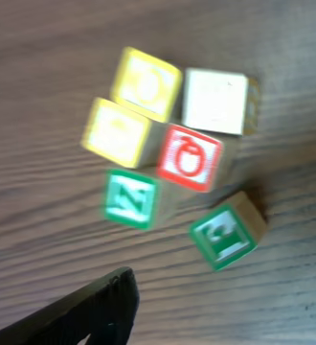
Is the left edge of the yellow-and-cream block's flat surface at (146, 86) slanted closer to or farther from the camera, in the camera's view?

farther

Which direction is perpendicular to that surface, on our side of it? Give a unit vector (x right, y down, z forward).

x=-0.49, y=0.15, z=-0.86

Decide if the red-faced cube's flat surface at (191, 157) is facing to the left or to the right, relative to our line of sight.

left

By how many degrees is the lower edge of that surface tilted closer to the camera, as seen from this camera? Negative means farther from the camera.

-7

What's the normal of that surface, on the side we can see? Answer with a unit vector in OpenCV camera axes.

x=-0.47, y=0.16, z=-0.87

